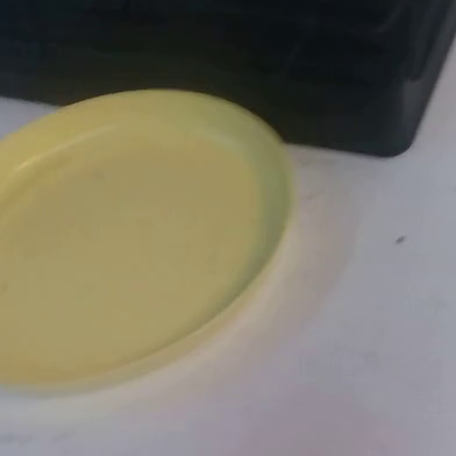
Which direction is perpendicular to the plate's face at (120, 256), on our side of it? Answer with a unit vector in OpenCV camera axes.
(-0.19, -0.68, -0.71)
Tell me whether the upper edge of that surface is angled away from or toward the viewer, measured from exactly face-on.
Away from the viewer
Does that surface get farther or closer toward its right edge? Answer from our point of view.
Closer
